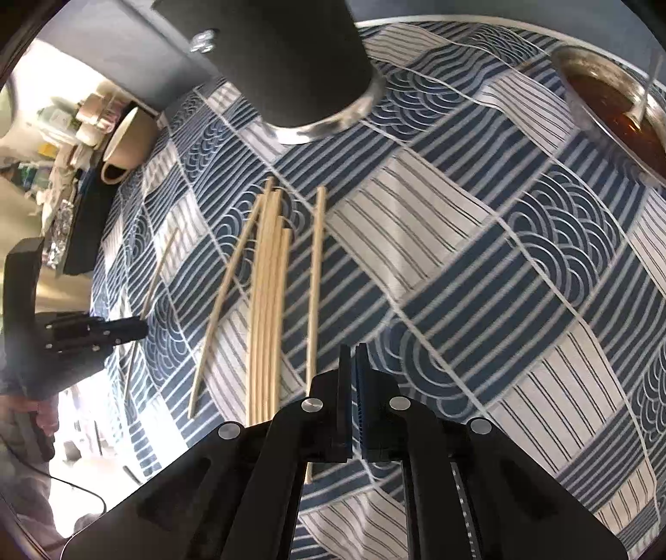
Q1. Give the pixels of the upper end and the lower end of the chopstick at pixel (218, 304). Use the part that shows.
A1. (263, 193) and (189, 419)

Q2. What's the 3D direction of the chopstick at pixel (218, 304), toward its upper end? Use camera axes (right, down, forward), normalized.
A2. [0.36, -0.93, 0.05]

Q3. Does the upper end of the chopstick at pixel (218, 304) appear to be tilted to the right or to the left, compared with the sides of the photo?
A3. right

